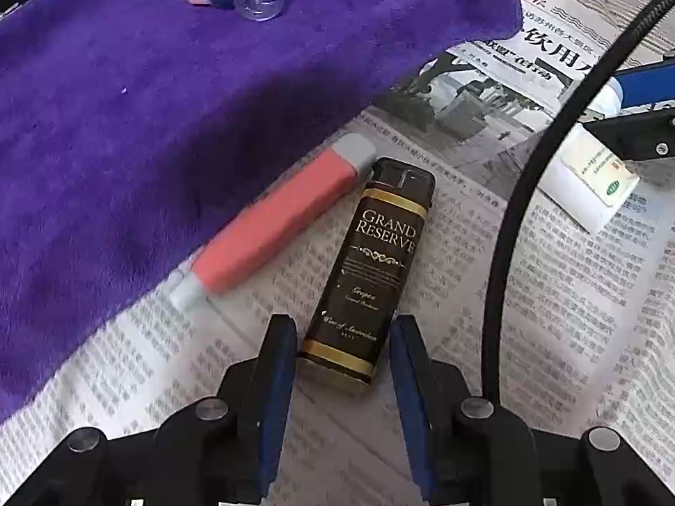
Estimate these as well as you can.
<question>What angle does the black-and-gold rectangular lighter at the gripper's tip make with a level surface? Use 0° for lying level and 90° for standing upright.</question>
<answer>2°</answer>
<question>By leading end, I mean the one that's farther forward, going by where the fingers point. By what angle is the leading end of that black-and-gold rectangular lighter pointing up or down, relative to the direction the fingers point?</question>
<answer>up by 47°</answer>
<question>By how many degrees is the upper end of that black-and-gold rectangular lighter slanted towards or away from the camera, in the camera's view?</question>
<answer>away by 23°</answer>
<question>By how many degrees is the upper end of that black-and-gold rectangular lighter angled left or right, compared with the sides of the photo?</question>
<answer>right by 21°</answer>
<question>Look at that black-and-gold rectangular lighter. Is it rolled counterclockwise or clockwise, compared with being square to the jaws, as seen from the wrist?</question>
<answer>clockwise</answer>
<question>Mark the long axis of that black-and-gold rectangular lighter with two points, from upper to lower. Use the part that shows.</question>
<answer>column 410, row 164 and column 330, row 373</answer>
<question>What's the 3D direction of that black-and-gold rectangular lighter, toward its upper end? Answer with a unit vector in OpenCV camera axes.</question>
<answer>x=0.36, y=-0.86, z=0.37</answer>
